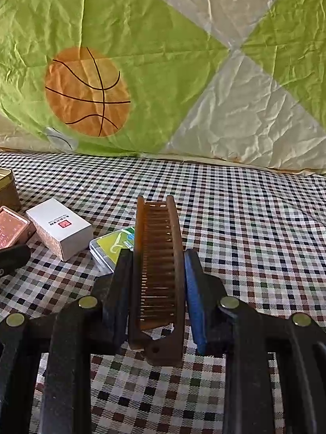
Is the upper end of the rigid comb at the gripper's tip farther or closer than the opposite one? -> Farther
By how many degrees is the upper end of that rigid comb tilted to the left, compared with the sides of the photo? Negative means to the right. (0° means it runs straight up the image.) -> -1
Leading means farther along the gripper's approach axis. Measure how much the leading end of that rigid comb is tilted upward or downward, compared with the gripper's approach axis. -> 27 degrees upward
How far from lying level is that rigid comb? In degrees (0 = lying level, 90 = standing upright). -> 11 degrees
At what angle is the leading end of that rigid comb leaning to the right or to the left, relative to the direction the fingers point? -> 1 degree to the right
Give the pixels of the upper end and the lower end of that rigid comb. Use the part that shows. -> 157,195 and 155,366
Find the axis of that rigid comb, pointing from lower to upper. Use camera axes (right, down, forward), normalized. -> (-0.01, -0.73, 0.68)
